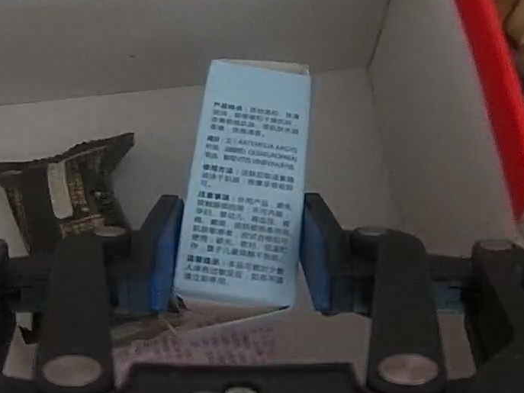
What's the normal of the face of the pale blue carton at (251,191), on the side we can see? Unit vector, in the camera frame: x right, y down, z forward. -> (0.12, -0.36, -0.93)
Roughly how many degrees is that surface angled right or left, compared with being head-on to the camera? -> 6 degrees right
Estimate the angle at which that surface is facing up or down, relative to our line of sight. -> 22 degrees up
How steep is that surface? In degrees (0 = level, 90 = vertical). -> 7 degrees
